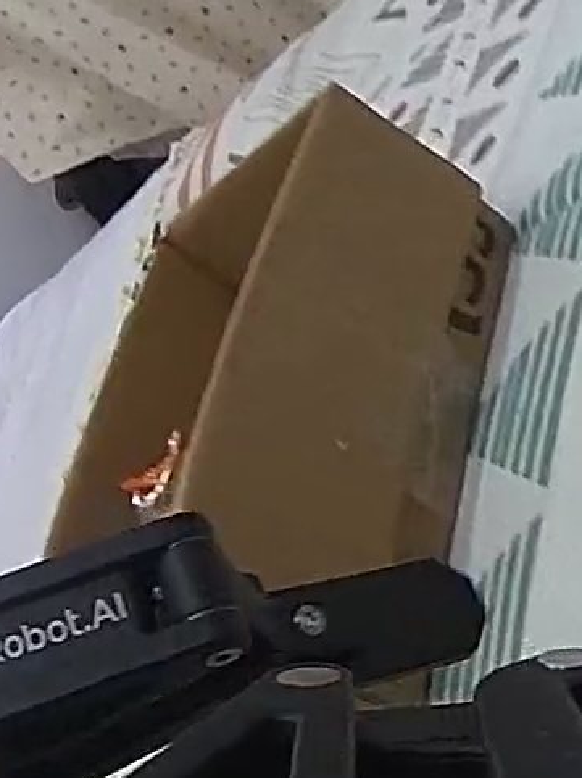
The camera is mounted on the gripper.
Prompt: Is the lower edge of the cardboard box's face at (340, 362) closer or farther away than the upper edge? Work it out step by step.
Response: Normal (right, down, forward): x=0.46, y=-0.31, z=-0.83
Result: closer

